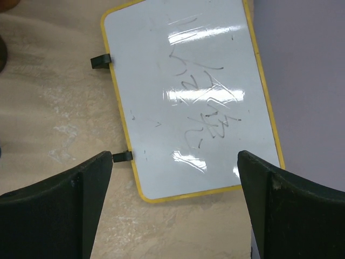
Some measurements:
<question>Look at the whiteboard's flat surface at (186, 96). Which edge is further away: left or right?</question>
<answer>left</answer>
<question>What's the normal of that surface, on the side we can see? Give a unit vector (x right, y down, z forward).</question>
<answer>[-0.21, 0.03, -0.98]</answer>
